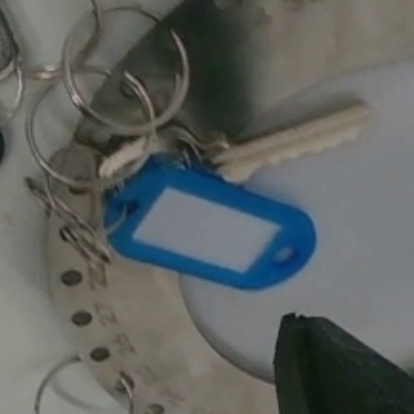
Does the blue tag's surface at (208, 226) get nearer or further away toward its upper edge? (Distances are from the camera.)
nearer
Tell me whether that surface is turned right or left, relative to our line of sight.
right
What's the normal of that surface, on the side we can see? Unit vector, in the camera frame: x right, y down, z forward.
(0.24, 0.66, -0.71)
